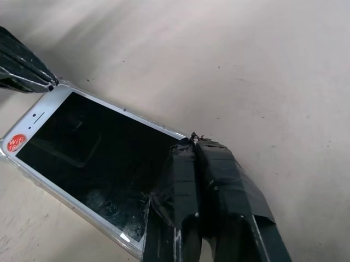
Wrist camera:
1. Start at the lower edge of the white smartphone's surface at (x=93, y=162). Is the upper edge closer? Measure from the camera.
Nope
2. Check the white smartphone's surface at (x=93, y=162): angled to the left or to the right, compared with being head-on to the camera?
To the left
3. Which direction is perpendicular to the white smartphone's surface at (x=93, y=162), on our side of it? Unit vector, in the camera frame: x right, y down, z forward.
x=-0.15, y=-0.49, z=-0.86
